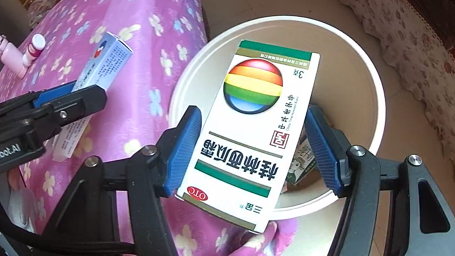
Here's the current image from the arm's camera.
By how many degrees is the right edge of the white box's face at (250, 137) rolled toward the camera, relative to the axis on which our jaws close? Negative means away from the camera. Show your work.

Normal (right, down, forward): x=-0.28, y=-0.20, z=-0.94
Line between the fingertips: x=0.99, y=0.02, z=-0.10
Result: 10

